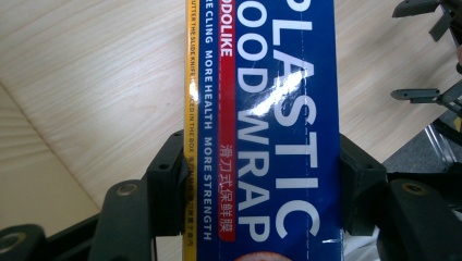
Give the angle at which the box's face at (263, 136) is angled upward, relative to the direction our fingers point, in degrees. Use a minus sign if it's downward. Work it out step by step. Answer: Normal (right, down, forward): [0.04, -0.12, -0.99]
Fingers: [0.00, -0.30, 0.95]
Result: 24
